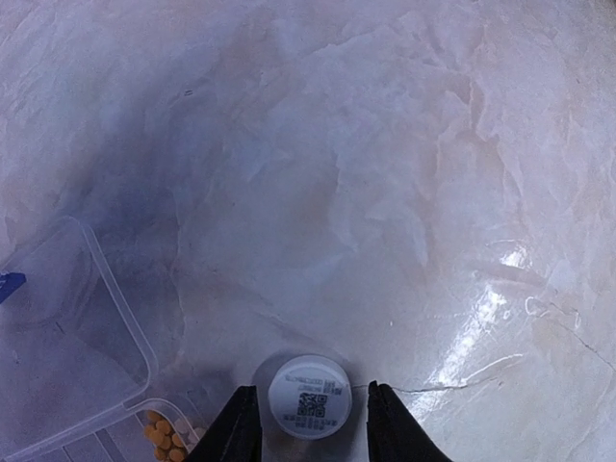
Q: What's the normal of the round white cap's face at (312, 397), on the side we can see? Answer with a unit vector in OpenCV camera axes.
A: (-0.08, -0.27, -0.96)
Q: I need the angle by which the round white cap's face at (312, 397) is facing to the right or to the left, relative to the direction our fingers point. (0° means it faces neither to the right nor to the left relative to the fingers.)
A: Left by 5°.
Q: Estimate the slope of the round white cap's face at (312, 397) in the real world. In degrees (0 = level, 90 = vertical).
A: 7°.
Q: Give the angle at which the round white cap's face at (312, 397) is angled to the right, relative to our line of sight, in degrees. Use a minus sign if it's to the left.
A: -4
